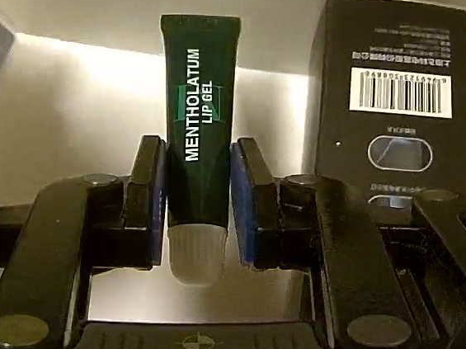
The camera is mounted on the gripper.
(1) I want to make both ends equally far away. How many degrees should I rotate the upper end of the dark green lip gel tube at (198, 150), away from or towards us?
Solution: Turn it 11° away from us
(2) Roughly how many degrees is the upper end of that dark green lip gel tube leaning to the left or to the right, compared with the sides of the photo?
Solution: 0°
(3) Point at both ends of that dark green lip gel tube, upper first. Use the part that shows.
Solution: (198, 14) and (199, 285)
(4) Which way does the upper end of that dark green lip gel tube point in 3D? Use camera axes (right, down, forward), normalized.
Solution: x=0.00, y=-0.98, z=-0.22
